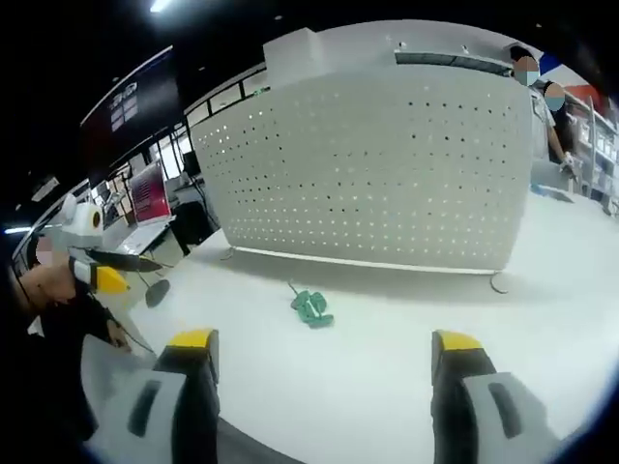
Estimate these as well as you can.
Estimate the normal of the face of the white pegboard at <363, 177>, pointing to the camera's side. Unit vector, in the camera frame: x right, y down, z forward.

(-0.40, 0.52, -0.75)

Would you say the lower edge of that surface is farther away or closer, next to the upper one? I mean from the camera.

farther away

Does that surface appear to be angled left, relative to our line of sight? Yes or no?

yes

